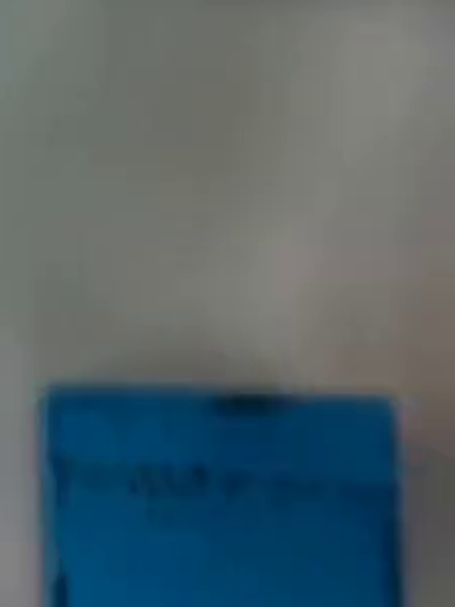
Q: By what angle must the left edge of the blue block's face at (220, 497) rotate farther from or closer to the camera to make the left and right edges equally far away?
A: Turn it farther from the camera by 7°.
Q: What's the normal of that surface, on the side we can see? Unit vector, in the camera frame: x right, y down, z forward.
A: (0.13, -0.04, -0.99)
